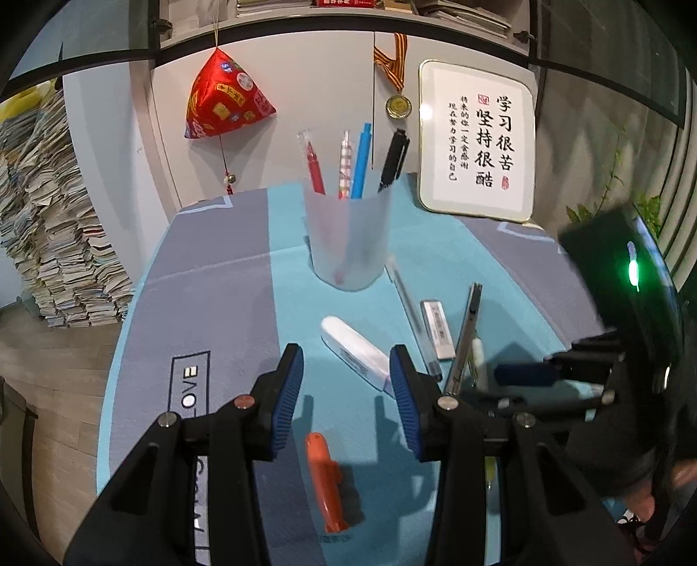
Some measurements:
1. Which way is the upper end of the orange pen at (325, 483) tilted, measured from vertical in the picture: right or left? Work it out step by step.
Ends: upper (315, 431); lower (337, 532)
Result: Left
